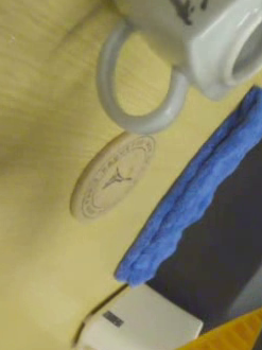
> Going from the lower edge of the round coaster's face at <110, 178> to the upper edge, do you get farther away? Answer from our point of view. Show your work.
Normal (right, down, forward): [0.77, 0.55, -0.31]
Result: Nope.
